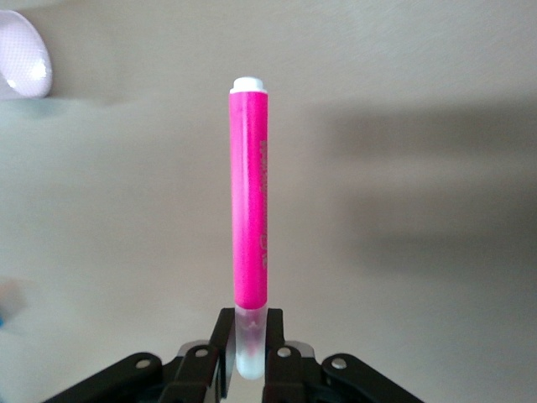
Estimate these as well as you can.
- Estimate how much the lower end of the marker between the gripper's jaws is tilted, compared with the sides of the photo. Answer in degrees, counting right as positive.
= 0
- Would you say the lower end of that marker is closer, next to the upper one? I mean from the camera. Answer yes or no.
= No.
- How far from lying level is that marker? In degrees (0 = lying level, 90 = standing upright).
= 11 degrees.
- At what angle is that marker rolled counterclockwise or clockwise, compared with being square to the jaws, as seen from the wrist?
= 2 degrees clockwise.
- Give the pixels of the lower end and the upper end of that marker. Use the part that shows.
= (251, 379) and (249, 77)
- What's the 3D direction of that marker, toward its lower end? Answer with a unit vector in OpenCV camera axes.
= (-0.01, 0.97, 0.24)
